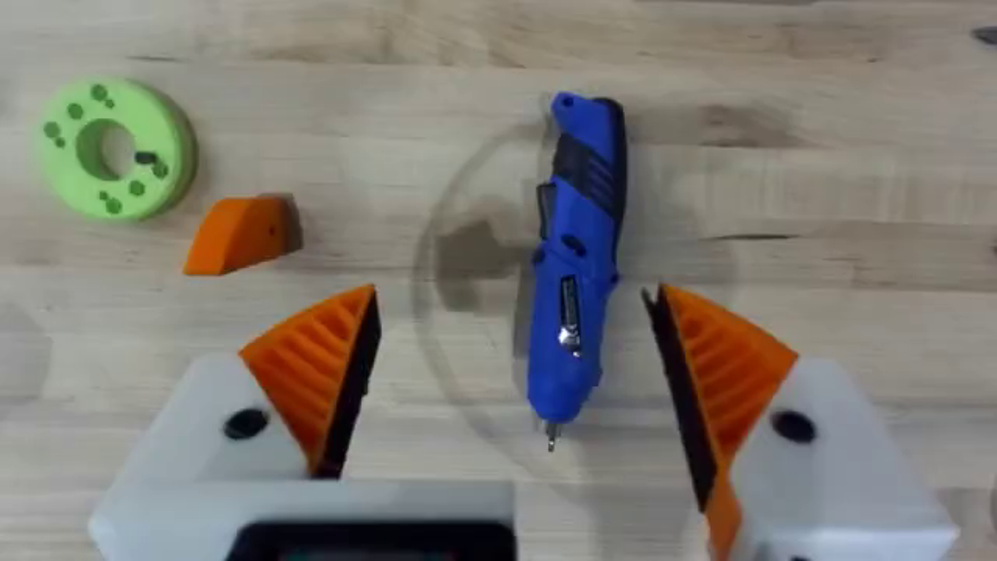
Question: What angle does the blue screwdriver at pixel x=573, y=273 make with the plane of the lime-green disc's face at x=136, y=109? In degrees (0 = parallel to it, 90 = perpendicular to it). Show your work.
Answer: Ends: upper x=599, y=95; lower x=548, y=450
Axis, lower to upper (right, down, forward): [0.13, -0.99, -0.09]
Other normal: [-0.01, 0.15, -0.99]
Result: 3 degrees

